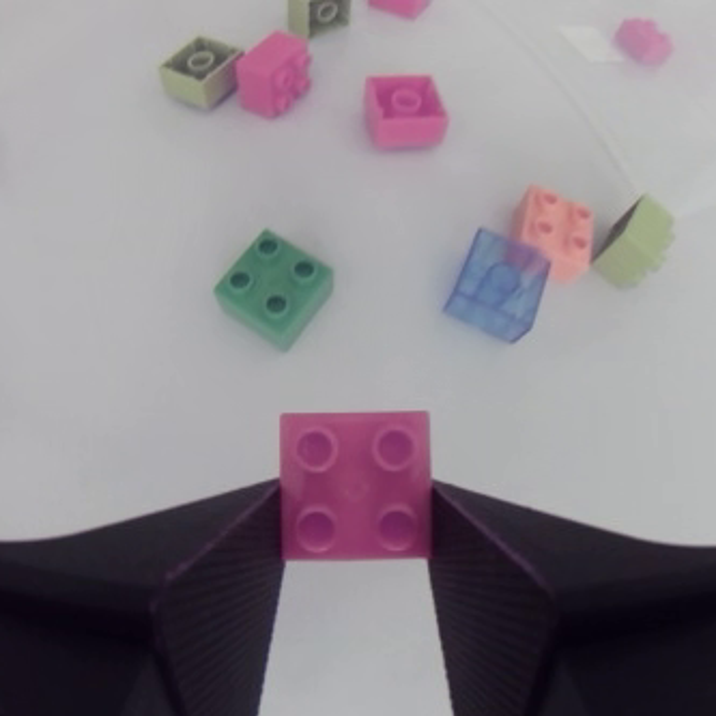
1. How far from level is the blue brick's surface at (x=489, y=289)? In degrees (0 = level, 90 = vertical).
1°
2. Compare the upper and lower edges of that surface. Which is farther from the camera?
upper
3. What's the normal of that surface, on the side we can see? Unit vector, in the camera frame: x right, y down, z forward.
x=0.05, y=-0.27, z=-0.96
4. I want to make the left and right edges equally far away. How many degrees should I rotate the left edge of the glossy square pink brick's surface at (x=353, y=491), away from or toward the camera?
turn it 2° toward the camera
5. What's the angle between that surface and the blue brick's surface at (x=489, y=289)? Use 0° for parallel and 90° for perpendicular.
9°
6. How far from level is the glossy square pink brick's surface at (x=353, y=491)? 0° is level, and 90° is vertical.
10°
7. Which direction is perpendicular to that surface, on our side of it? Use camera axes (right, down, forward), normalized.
x=-0.03, y=-0.14, z=-0.99
